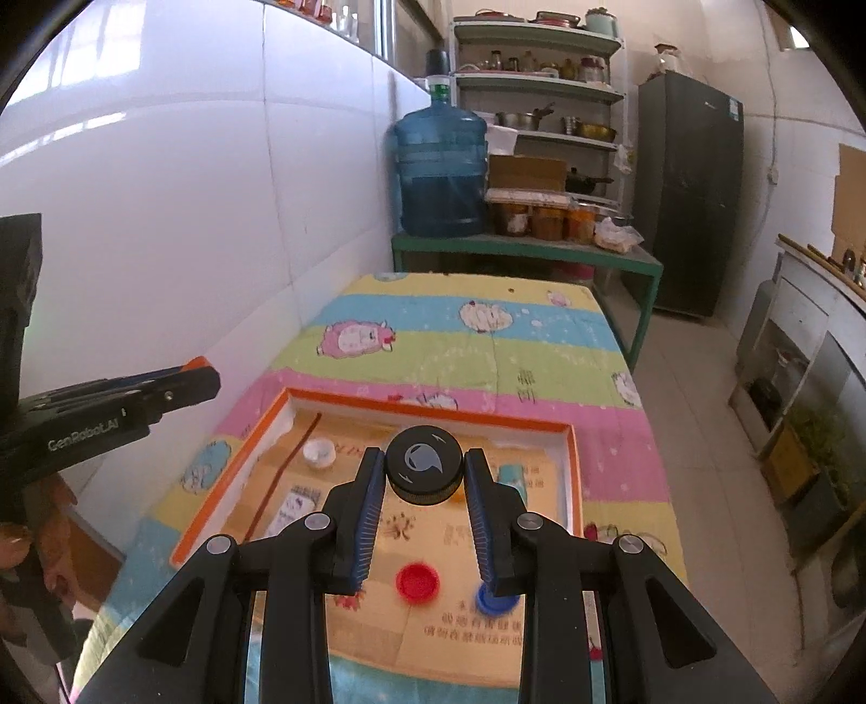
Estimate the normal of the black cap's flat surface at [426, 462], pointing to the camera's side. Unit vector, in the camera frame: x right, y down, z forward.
x=-0.01, y=-0.66, z=-0.75
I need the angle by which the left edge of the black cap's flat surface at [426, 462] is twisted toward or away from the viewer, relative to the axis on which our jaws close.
1° away from the viewer
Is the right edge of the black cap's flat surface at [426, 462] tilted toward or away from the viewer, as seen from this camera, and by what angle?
1° toward the viewer
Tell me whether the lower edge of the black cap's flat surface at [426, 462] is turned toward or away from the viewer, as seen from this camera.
toward the viewer
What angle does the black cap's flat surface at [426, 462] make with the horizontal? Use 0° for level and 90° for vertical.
15°
